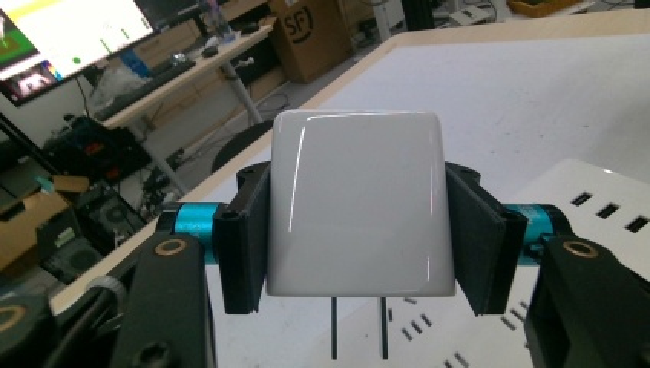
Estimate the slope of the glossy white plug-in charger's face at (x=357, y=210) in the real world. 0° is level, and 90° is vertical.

44°

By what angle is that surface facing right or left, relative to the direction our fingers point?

2° left

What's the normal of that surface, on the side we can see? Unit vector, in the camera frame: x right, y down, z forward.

x=-0.03, y=-0.22, z=-0.98

